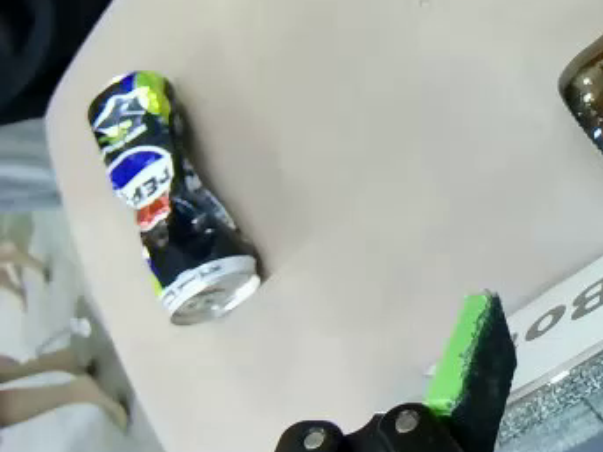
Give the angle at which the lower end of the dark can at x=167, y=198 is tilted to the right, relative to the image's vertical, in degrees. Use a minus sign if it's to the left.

25

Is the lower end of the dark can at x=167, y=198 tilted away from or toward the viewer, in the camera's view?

Toward.

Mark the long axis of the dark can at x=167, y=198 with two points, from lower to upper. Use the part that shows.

x=226, y=313 and x=117, y=78

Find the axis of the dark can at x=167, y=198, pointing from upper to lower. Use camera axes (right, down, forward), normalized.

(0.49, 0.83, -0.26)

